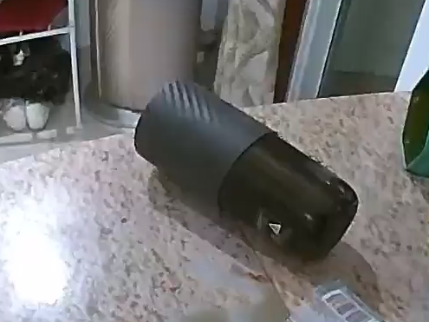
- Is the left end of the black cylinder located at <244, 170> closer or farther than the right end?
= Farther
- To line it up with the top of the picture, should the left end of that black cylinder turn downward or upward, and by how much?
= Turn it 34° downward
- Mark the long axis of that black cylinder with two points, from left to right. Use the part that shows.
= <146, 106> and <341, 237>
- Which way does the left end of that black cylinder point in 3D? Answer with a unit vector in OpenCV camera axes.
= x=-0.76, y=-0.52, z=0.38
